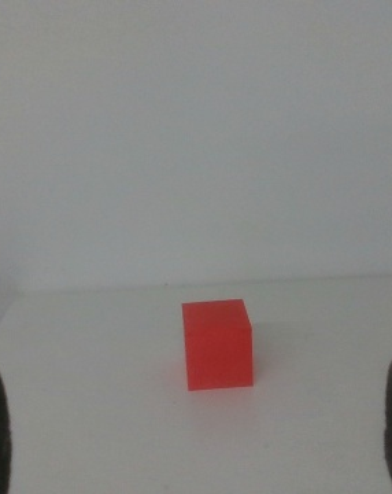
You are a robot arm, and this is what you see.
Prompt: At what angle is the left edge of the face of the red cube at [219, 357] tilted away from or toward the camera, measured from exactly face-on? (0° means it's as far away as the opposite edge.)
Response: Toward the camera by 5 degrees.

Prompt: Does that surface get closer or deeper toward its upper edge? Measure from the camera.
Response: Closer.

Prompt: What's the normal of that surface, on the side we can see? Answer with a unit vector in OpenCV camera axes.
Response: (0.05, 0.37, -0.93)

